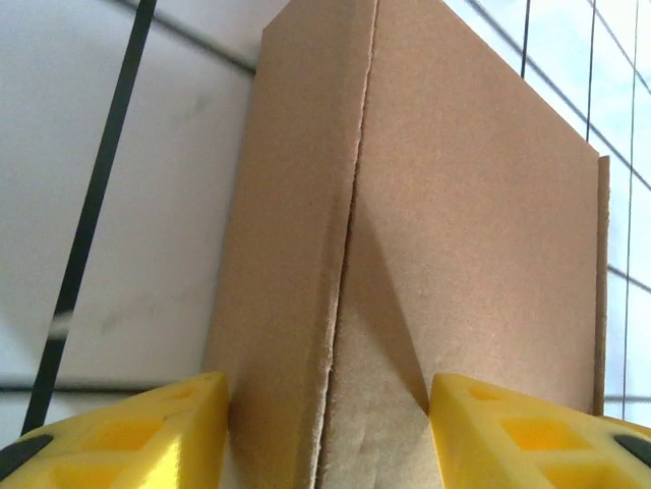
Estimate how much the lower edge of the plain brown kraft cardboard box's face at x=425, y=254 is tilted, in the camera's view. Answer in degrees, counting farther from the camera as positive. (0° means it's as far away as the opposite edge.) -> -7
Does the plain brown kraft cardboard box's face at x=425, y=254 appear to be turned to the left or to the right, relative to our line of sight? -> right
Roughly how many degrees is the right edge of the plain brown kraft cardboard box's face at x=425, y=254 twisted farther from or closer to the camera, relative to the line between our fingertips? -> 39° farther
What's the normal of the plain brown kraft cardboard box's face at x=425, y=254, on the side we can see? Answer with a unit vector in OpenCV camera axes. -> x=0.63, y=-0.09, z=-0.77
